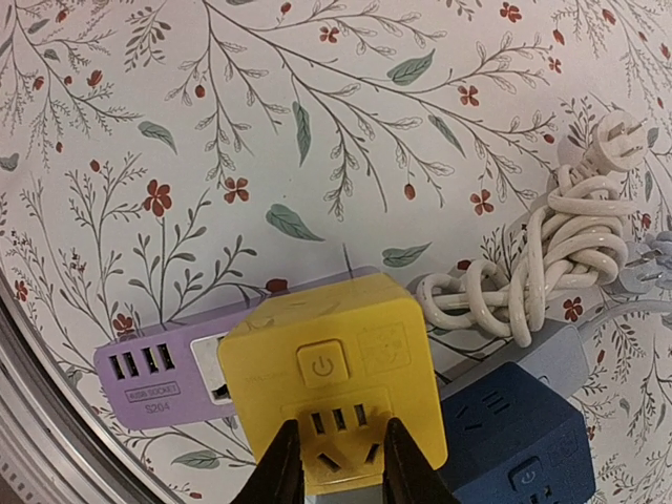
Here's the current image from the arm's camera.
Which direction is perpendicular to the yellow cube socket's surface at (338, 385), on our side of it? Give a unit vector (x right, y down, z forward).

[-0.01, 0.03, -1.00]

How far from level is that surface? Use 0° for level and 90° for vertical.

2°

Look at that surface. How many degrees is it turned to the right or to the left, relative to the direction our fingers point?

0°

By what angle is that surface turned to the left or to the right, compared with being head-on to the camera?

0°

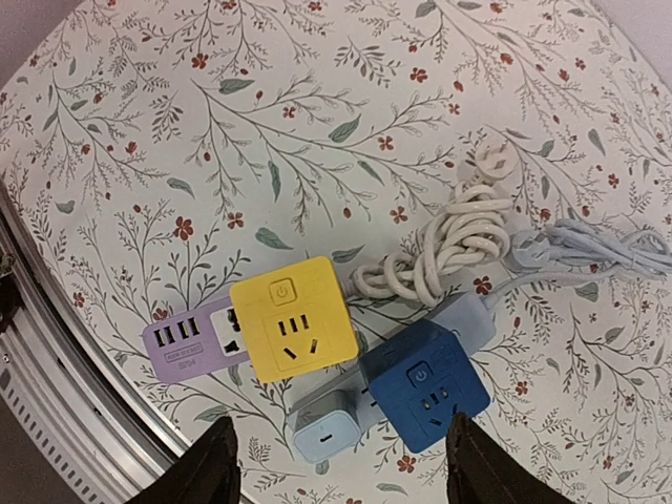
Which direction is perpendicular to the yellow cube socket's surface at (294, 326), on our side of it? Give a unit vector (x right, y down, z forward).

[0.00, -0.08, -1.00]

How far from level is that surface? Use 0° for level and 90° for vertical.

2°

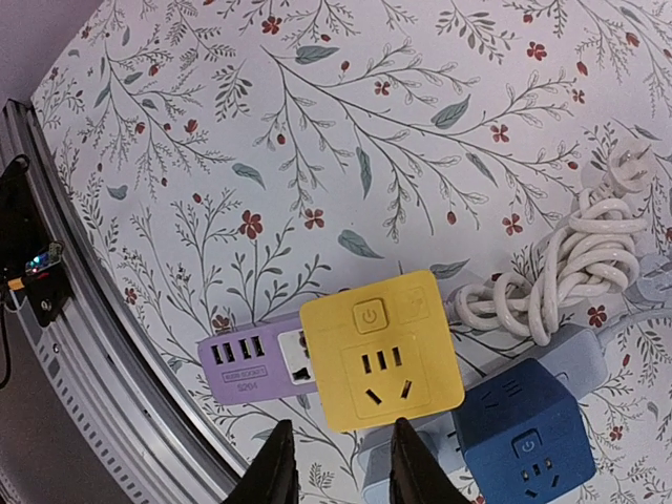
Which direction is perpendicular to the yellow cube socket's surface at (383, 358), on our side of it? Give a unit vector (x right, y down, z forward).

[-0.22, -0.04, -0.98]

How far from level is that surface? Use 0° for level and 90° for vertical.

3°

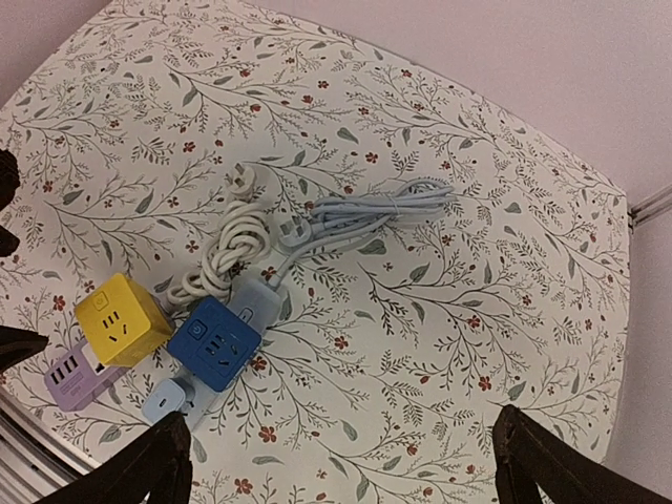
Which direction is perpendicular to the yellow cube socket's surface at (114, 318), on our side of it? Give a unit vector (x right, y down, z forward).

[0.14, -0.32, -0.94]

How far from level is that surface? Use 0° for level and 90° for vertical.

2°

